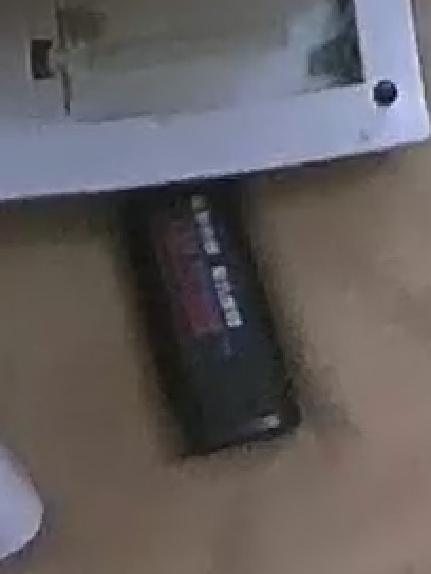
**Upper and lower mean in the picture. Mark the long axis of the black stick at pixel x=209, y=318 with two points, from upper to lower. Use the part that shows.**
x=172, y=183 and x=245, y=452

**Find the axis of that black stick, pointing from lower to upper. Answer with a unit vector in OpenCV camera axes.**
[-0.27, -0.96, 0.08]

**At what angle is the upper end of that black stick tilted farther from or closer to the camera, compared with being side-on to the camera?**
Farther by 4°

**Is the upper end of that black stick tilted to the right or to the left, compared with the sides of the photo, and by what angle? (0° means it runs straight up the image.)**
Left by 15°

